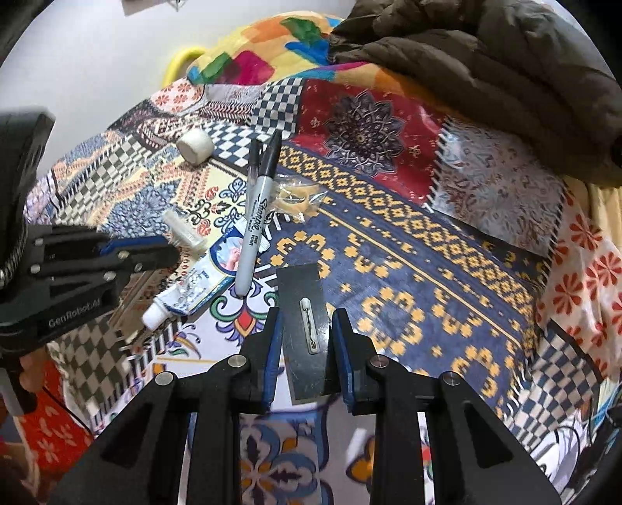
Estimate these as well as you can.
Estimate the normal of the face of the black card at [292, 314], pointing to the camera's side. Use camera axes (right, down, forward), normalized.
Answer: (-0.02, -0.57, -0.82)
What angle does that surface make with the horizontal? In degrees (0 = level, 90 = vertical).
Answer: 4 deg.
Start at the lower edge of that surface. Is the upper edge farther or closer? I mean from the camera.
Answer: Farther.
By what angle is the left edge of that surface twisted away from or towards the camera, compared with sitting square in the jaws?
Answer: 3 deg away.
